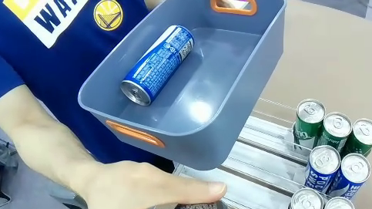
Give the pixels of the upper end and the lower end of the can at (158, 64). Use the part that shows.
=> (188, 30) and (130, 100)
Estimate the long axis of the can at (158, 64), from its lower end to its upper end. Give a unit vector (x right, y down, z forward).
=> x=0.50, y=-0.74, z=0.44
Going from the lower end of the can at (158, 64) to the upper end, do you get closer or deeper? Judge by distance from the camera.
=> Deeper
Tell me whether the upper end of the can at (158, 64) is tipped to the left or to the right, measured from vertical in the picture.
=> Right
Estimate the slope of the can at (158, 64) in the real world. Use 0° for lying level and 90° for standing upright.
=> 2°
